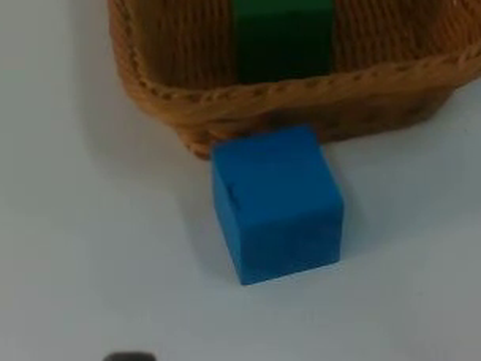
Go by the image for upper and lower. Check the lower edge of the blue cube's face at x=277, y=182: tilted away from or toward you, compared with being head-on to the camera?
toward
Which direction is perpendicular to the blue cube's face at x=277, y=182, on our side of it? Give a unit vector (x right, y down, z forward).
(-0.03, -0.61, -0.79)
